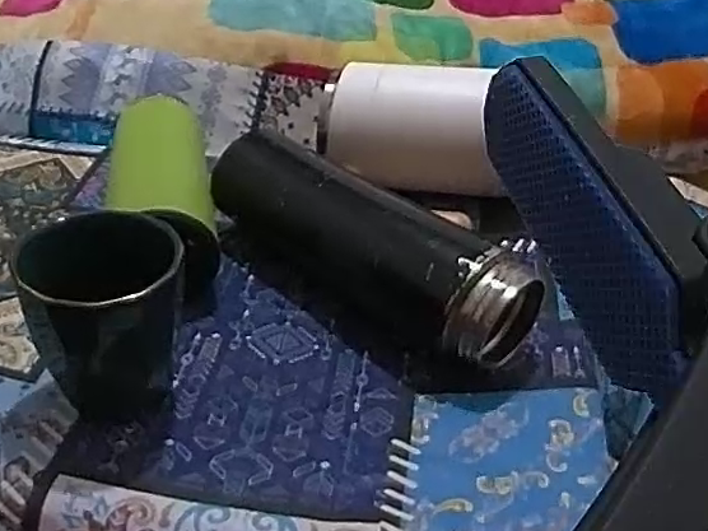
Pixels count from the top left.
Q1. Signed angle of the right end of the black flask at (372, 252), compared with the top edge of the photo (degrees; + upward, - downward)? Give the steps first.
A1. Ends: right (524, 339); left (222, 156)
Result: -31

